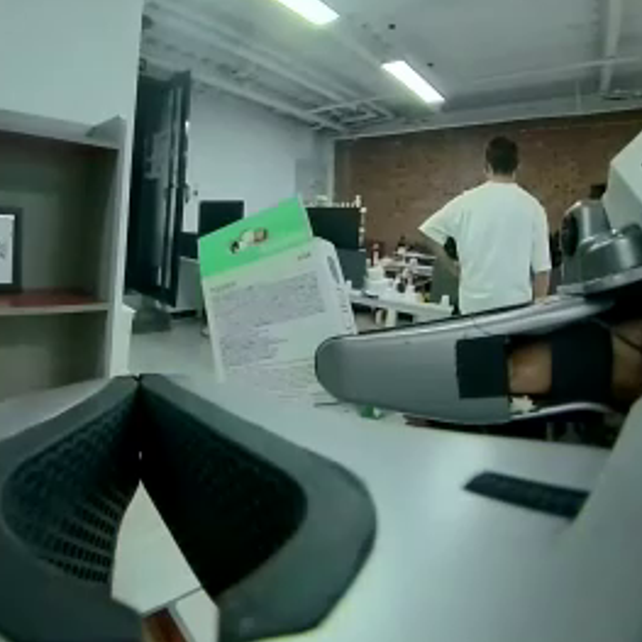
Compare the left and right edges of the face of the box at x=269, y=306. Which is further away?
The left edge
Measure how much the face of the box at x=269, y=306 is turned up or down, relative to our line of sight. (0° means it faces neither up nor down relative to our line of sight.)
3 degrees down
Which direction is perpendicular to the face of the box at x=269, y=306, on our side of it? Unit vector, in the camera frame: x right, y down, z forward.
x=-0.23, y=0.09, z=-0.97
